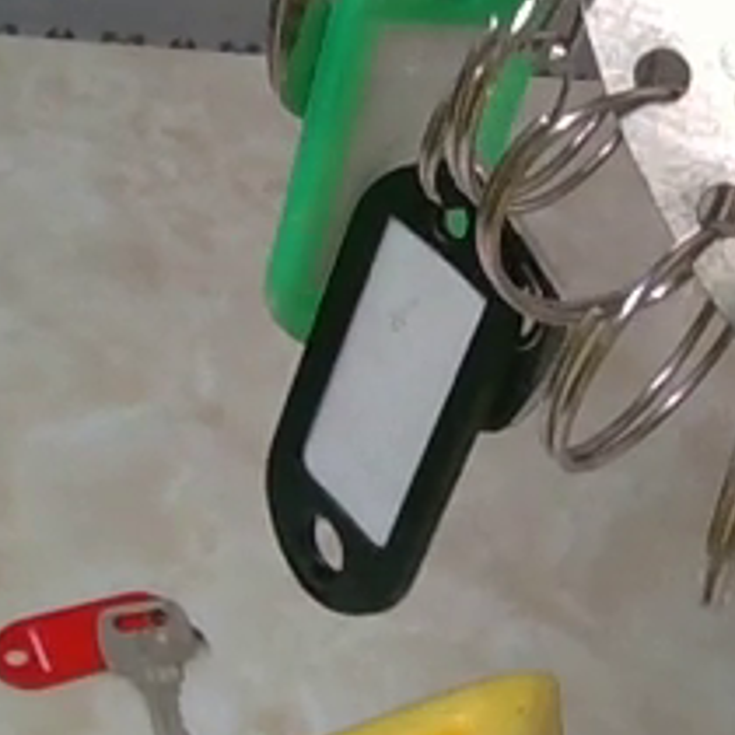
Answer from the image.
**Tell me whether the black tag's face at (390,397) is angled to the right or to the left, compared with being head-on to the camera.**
To the left.

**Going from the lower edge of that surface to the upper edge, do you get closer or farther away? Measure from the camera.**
Closer.

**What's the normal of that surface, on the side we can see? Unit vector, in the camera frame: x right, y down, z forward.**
[-0.74, 0.24, -0.63]

